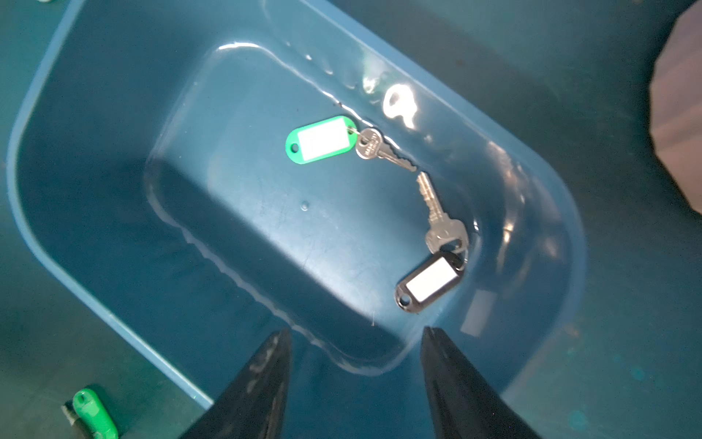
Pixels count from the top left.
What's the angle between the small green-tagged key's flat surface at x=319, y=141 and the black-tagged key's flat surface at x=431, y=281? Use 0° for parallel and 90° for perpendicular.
5°.

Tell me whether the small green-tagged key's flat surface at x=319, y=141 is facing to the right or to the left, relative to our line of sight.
Left.

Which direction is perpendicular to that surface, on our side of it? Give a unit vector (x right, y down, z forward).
(-0.09, 0.18, -0.98)

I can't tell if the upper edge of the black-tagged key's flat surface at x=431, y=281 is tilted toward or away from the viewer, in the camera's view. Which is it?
Toward.

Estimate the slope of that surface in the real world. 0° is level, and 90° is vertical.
4°.

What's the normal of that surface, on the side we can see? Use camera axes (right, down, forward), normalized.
(-0.15, 0.12, -0.98)

